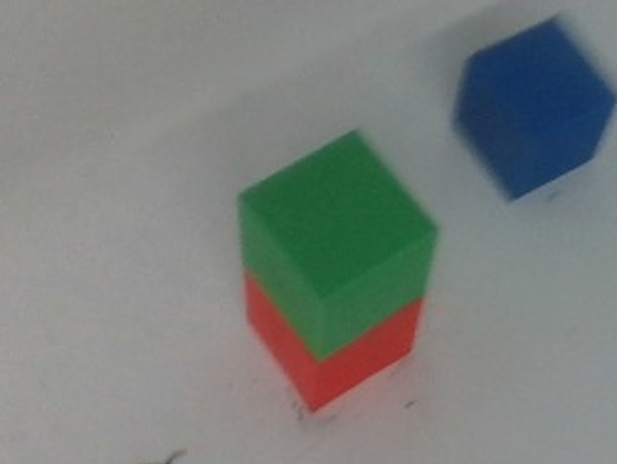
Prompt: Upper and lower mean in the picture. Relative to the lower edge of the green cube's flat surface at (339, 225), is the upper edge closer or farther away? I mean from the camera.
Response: farther away

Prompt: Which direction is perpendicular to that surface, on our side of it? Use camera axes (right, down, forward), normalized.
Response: [-0.01, -0.45, -0.90]

